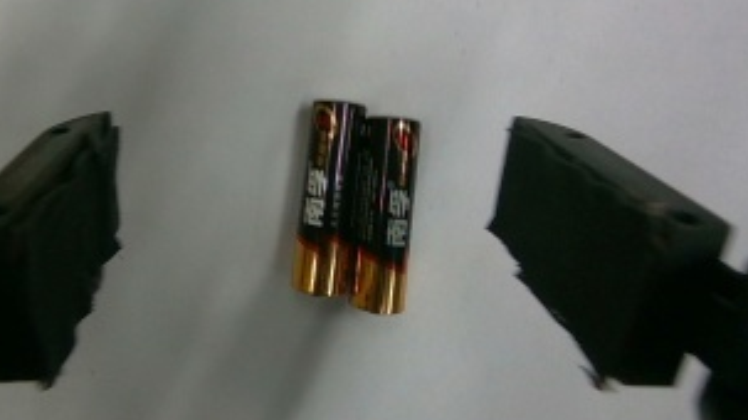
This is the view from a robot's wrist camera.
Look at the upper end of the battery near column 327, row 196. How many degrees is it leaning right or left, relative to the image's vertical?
Right by 5°
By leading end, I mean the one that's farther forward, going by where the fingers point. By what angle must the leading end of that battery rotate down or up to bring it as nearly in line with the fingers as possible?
Turn it down by 72°
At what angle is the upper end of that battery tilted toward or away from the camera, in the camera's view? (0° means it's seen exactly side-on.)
Toward by 6°
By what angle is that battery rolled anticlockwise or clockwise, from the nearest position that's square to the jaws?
Clockwise by 5°
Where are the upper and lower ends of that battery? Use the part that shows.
column 335, row 101 and column 319, row 294
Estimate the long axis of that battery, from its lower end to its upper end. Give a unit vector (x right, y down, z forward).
(0.09, -0.99, -0.11)
